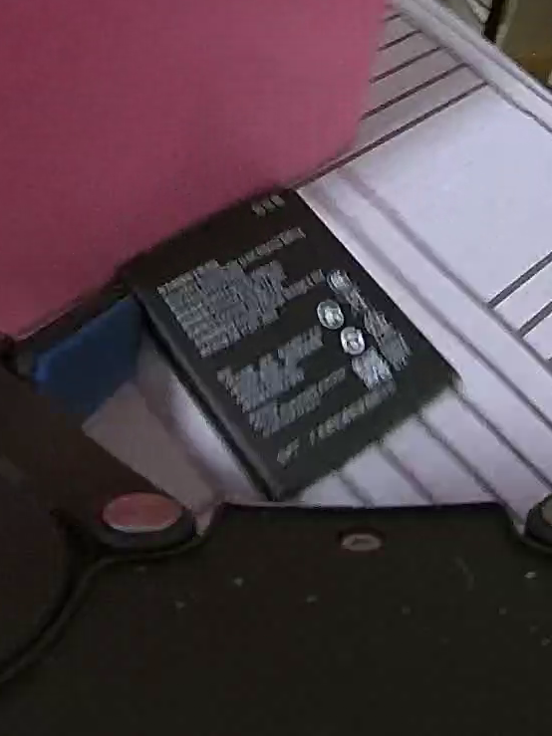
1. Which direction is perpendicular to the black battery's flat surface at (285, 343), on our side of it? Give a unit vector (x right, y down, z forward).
x=0.06, y=-0.40, z=-0.91
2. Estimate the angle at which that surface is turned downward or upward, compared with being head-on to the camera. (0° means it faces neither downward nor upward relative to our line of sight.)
26° up
